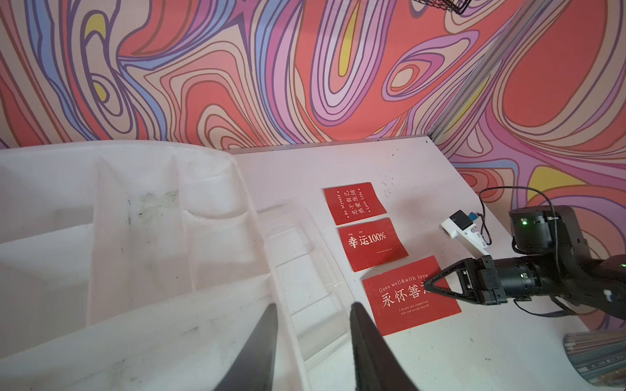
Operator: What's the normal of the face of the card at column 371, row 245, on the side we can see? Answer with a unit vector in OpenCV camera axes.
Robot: [0.22, -0.58, -0.79]
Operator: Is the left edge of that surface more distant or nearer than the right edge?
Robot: nearer
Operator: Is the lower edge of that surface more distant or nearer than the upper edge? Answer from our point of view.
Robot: nearer
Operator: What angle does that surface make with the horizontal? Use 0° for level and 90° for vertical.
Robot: 0°
